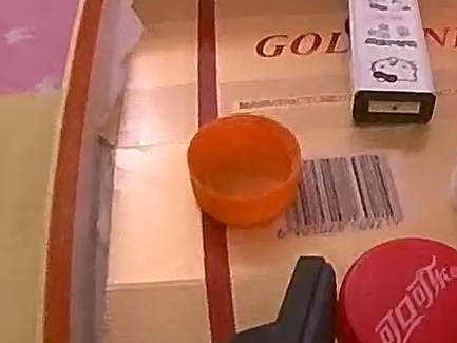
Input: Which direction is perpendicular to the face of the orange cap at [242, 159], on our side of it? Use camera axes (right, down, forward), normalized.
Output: x=-0.01, y=-0.47, z=-0.88
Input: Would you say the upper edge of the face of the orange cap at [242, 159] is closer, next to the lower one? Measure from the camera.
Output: No
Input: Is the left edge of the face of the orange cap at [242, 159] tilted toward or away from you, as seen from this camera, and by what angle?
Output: 1 degree toward
